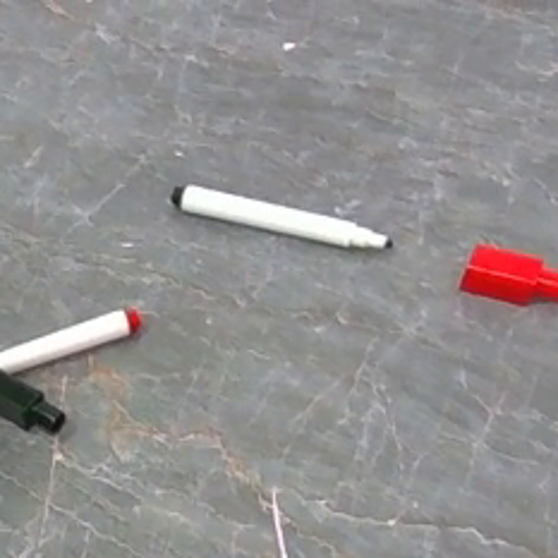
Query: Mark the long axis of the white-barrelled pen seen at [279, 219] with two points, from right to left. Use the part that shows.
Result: [391, 245] and [171, 195]
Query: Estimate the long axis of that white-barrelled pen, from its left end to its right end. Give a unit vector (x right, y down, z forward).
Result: (0.95, 0.28, -0.13)
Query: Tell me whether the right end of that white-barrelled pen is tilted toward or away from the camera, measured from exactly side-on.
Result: toward the camera
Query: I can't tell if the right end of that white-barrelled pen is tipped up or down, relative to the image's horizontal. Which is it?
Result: down
